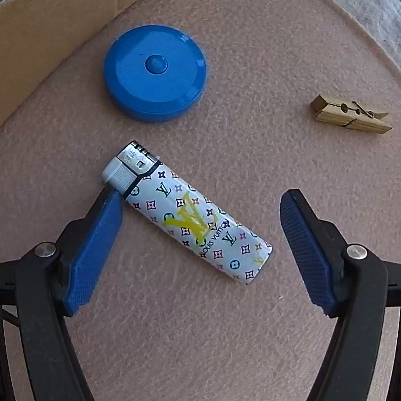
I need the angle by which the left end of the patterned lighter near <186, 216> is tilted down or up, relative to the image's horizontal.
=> 37 degrees up
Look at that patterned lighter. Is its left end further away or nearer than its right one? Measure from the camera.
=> Nearer
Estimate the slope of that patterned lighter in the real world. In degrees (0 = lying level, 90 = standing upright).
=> 1 degree
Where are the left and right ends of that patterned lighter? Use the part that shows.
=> <113, 157> and <262, 268>
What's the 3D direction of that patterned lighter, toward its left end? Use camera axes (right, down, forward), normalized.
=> x=-0.79, y=-0.60, z=-0.15
